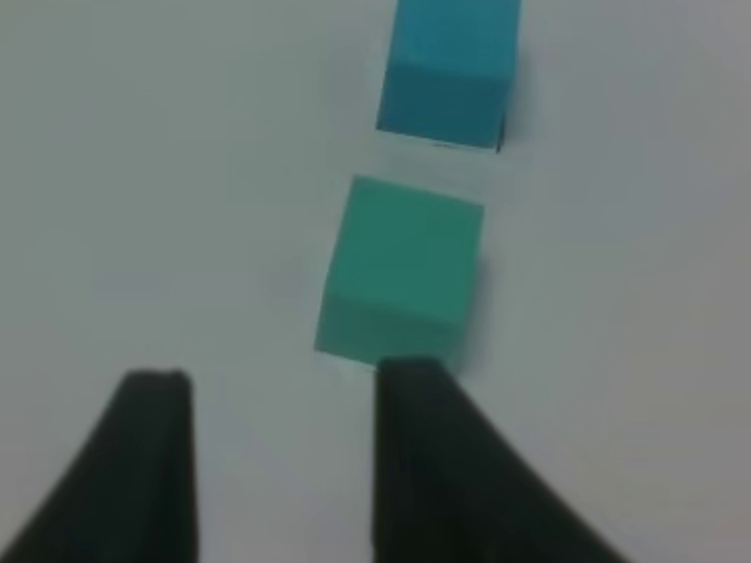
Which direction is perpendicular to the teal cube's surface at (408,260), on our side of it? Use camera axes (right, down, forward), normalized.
[0.08, -0.47, -0.88]
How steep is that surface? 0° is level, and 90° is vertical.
4 deg
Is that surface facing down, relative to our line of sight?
No
